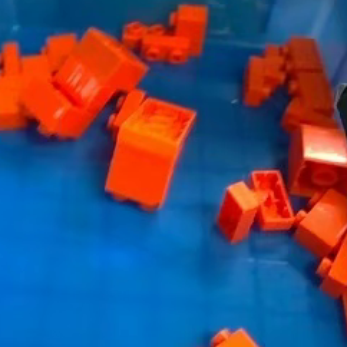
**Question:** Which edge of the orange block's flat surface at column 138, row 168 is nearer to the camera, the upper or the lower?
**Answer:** upper

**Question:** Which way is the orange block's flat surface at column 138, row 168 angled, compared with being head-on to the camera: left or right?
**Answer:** left

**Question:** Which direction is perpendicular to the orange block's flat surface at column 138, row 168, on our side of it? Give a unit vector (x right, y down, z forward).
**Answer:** x=-0.18, y=0.40, z=-0.90

